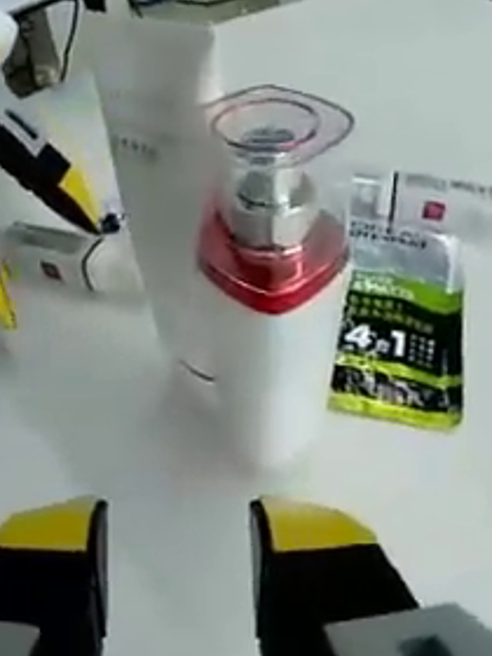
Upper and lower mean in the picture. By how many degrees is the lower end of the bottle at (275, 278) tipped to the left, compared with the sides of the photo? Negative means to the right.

0

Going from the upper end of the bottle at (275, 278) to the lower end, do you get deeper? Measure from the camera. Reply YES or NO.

YES

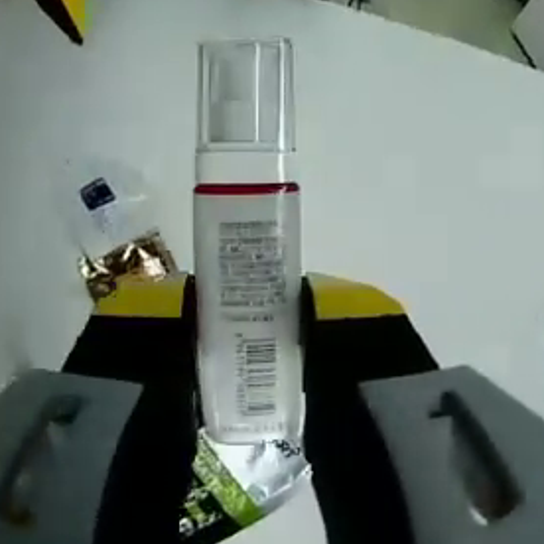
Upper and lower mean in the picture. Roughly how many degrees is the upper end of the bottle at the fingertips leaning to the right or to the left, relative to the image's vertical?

1° left

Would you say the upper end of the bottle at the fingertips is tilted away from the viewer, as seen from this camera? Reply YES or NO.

NO

